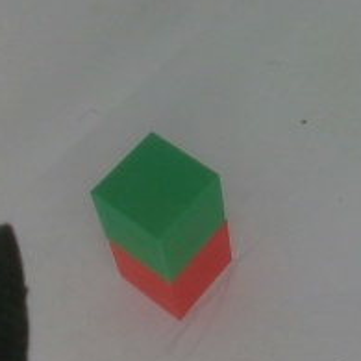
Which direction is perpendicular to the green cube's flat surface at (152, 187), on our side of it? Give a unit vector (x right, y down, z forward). [-0.14, -0.50, -0.85]
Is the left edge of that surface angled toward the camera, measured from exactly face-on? No
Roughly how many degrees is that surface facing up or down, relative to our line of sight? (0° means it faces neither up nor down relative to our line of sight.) 30° up
